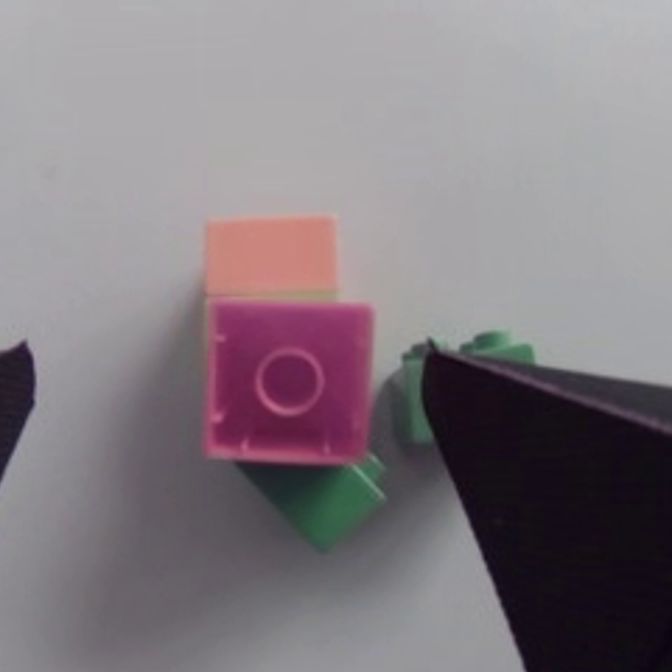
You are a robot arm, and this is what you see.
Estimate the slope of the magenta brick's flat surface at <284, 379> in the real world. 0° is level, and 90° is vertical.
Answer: 14°
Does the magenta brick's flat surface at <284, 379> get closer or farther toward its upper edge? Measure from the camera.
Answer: closer
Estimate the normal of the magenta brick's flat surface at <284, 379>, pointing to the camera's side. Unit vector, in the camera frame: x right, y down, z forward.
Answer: [0.07, 0.10, -0.99]
